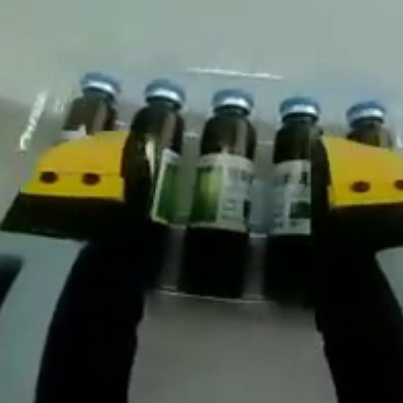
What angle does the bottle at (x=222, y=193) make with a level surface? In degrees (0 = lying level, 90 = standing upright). 12°
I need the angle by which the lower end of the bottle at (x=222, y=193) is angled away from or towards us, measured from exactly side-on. 29° towards
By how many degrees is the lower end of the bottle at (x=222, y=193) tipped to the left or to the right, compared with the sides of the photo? 7° left
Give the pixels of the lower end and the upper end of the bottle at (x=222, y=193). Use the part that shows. (x=210, y=295) and (x=234, y=90)
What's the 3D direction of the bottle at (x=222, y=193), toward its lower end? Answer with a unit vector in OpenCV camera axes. x=-0.14, y=0.89, z=-0.43
